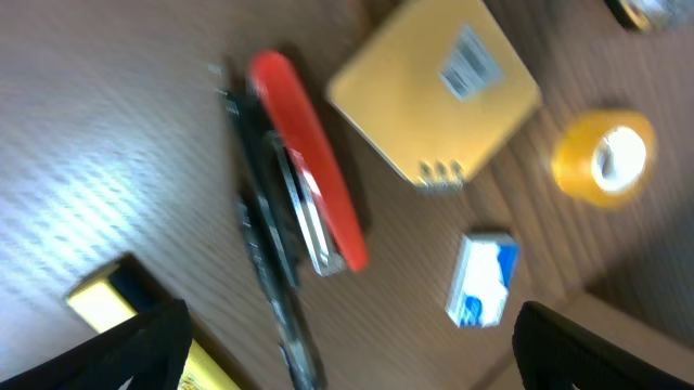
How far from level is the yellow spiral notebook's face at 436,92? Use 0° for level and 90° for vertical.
2 deg
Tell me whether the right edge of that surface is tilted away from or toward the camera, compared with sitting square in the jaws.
away
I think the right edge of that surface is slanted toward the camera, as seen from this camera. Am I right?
nope
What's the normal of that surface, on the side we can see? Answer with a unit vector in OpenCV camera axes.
(0.25, 0.26, -0.93)
